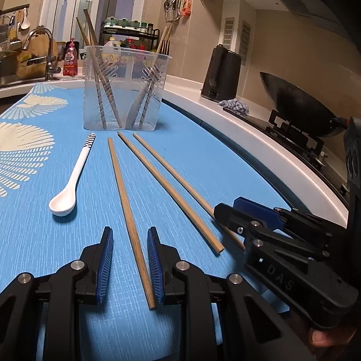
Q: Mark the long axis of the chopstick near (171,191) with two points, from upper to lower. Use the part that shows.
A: (118,132) and (221,251)
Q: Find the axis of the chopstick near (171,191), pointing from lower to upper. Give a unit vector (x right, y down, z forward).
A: (-0.57, -0.57, 0.59)
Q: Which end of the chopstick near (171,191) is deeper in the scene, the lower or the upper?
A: upper
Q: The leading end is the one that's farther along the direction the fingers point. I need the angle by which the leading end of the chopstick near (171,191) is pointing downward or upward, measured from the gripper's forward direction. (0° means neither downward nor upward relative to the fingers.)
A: 25 degrees up
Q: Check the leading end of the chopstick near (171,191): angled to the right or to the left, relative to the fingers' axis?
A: left
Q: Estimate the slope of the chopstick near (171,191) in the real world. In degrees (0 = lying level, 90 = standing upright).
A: 1 degree
